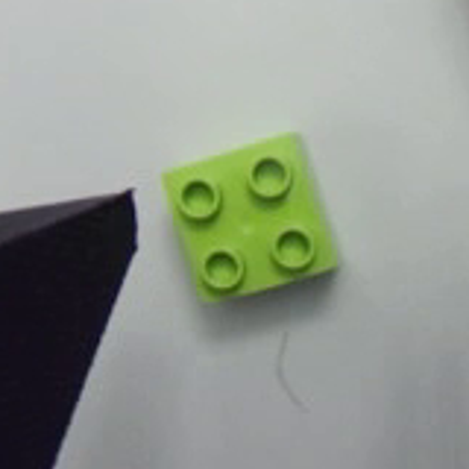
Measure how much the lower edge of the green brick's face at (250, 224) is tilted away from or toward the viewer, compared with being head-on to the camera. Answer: away from the viewer by 4°
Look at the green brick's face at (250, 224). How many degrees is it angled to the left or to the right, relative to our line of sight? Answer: to the left by 5°
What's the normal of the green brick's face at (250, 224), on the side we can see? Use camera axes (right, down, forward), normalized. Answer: (-0.11, 0.09, -0.99)
